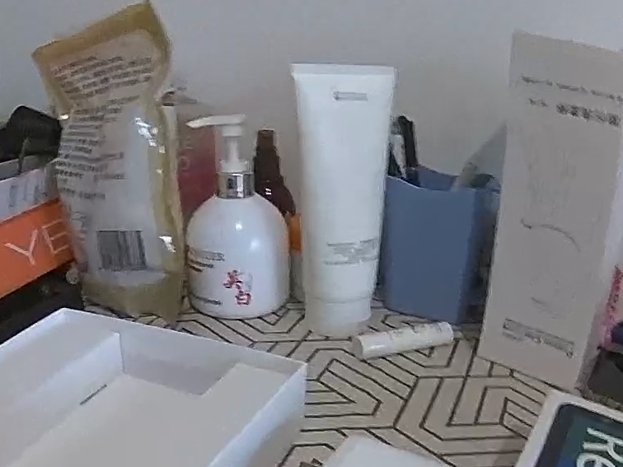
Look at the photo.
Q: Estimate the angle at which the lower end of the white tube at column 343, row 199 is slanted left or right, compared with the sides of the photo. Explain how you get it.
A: Ends: lower column 337, row 335; upper column 346, row 64
Result: left by 2°
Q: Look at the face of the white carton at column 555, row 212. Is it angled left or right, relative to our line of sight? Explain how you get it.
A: Normal (right, down, forward): x=-0.60, y=0.24, z=-0.77
Result: left
